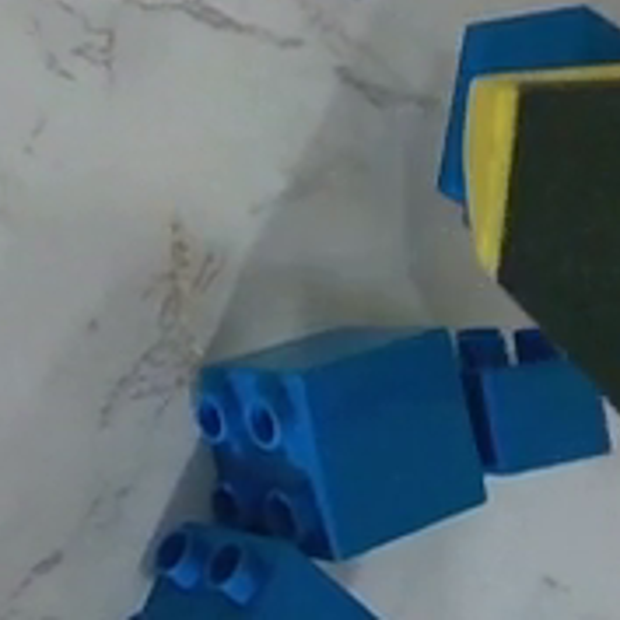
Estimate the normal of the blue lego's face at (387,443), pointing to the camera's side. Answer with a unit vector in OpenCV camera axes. x=0.65, y=-0.01, z=-0.76
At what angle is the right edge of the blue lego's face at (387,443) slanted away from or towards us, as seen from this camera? 43 deg away
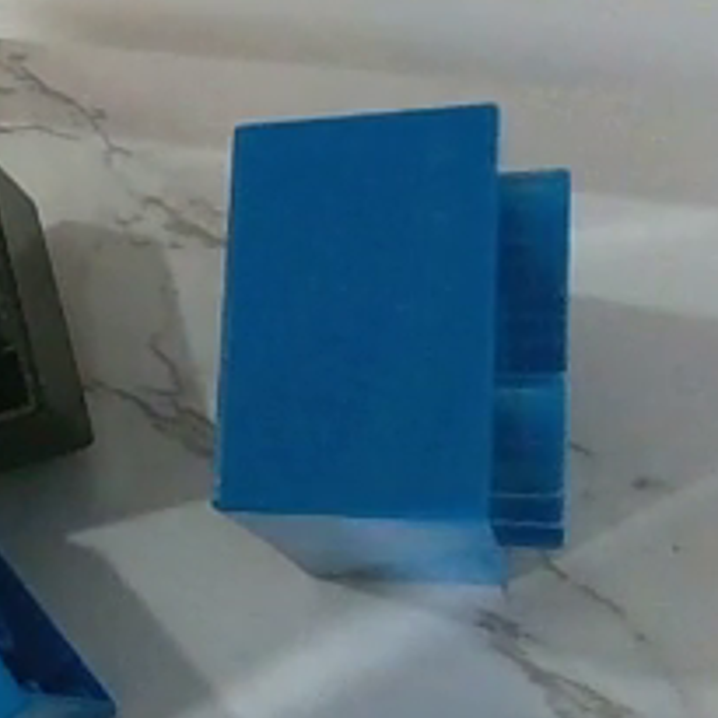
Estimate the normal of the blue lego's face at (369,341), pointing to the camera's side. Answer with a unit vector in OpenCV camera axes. x=-0.11, y=-0.23, z=-0.97
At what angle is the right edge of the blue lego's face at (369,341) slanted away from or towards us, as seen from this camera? 6 deg towards
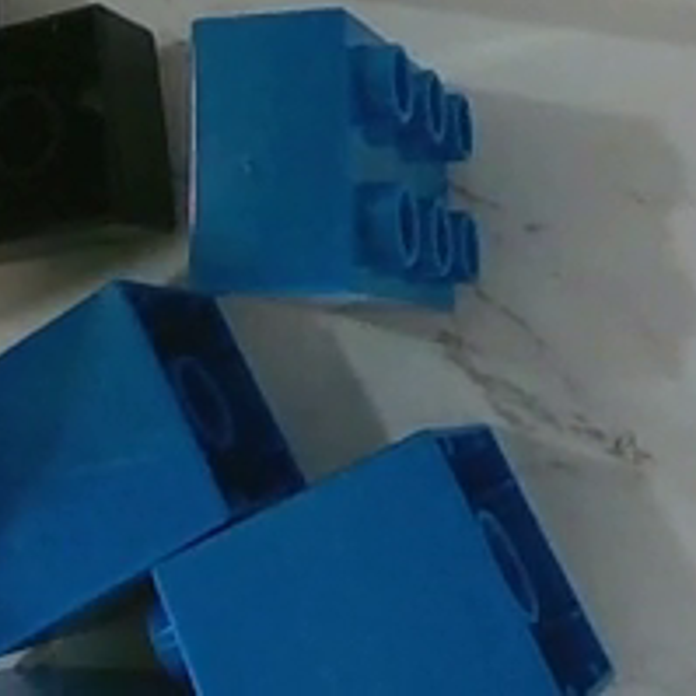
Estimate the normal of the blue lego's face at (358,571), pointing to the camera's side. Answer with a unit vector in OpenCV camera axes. x=-0.27, y=0.00, z=-0.96
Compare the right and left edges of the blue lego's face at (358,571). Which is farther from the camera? left
